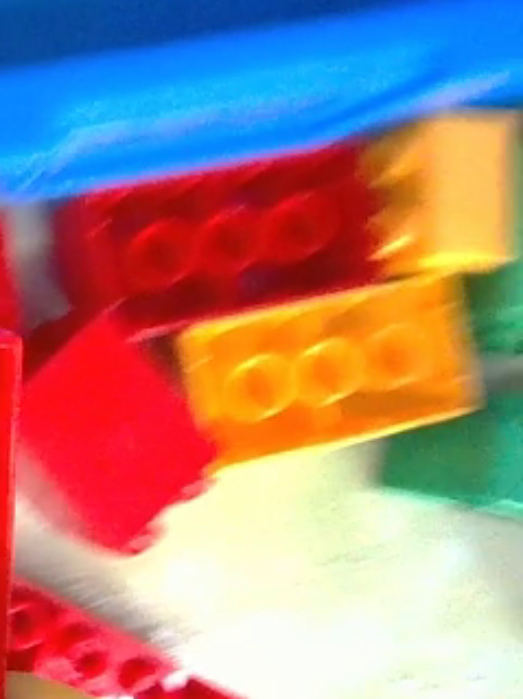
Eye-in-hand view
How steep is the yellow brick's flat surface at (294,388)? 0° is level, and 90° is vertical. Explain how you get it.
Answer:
Normal (right, down, forward): (0.59, -0.05, -0.81)
Up: (0.57, -0.03, -0.82)
Result: 2 degrees
